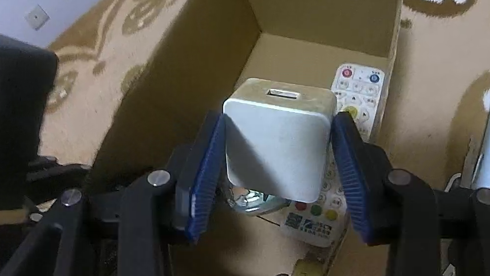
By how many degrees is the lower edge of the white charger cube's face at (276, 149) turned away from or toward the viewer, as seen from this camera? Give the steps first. Normal (right, down, forward): x=-0.30, y=0.53, z=-0.79
Result: 36° away
